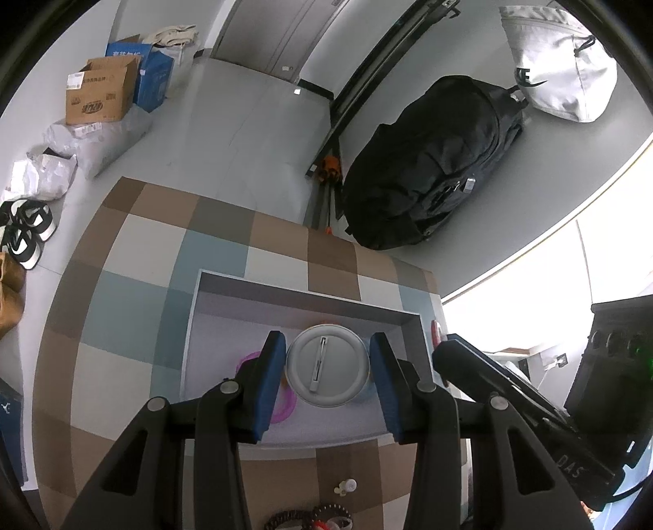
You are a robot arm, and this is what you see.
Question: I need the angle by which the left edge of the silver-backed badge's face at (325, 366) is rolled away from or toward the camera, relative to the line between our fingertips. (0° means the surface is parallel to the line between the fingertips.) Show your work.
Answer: Normal (right, down, forward): (0.00, -0.45, -0.89)
Line between the fingertips: (1.00, 0.01, 0.02)
Result: away from the camera by 1°

